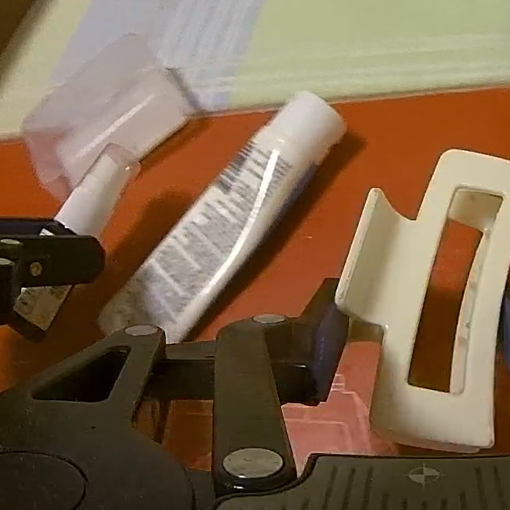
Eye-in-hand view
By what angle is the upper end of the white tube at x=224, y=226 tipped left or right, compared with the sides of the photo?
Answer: 40° right
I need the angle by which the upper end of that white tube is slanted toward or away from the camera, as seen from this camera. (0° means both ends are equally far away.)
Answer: 7° toward
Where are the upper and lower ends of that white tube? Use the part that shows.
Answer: x=329, y=105 and x=125, y=350
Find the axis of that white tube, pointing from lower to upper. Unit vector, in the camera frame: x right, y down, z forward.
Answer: x=0.64, y=-0.76, z=-0.12
